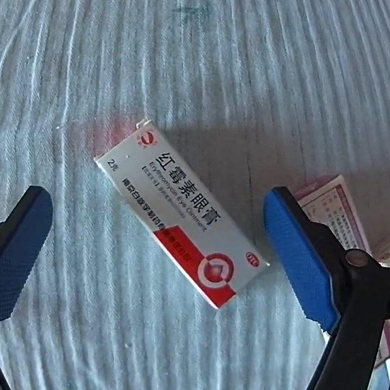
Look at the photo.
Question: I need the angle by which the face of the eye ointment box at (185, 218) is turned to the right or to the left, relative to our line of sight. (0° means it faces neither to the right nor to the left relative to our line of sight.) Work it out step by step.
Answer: Normal (right, down, forward): [0.14, -0.06, -0.99]
Result: 6 degrees right

